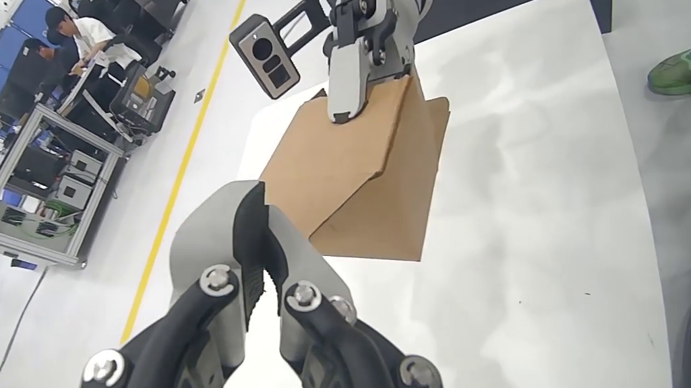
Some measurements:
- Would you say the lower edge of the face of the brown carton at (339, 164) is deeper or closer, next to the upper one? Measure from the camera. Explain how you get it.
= Normal (right, down, forward): [-0.39, -0.60, -0.69]
Result: closer
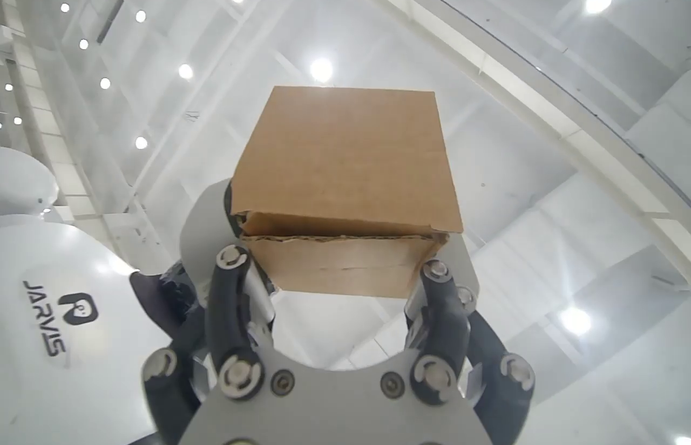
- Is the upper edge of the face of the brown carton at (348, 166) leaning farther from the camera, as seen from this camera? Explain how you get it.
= Normal (right, down, forward): [0.02, -0.53, -0.85]
Result: yes
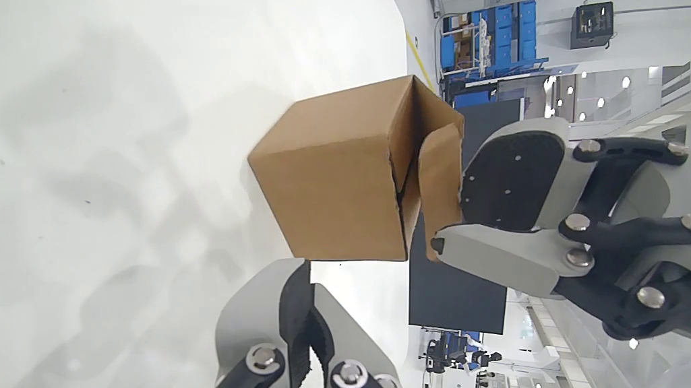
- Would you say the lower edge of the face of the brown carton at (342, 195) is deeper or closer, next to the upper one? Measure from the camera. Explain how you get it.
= Normal (right, down, forward): [-0.27, 0.55, -0.79]
Result: deeper
